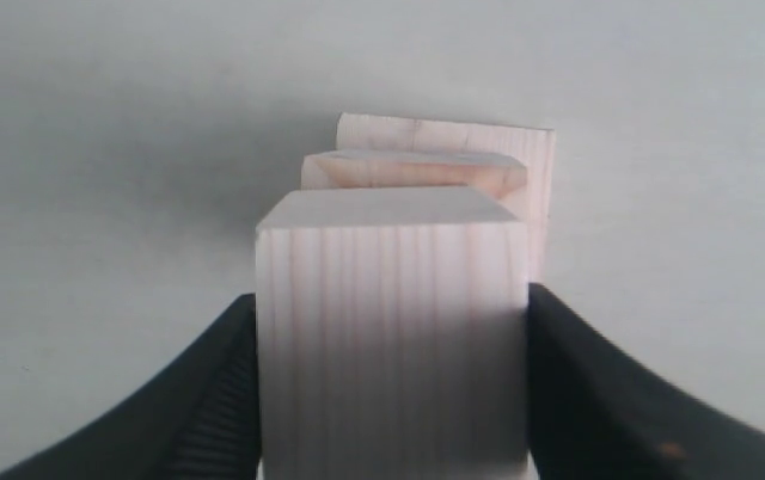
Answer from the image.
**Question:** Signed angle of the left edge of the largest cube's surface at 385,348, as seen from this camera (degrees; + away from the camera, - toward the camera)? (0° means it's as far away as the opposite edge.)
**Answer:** -4

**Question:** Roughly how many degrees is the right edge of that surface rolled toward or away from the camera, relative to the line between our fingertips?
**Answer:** 2° away

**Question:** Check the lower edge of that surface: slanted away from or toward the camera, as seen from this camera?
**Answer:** away

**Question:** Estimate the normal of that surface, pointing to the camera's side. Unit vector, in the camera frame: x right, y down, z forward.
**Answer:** x=0.06, y=0.08, z=-1.00

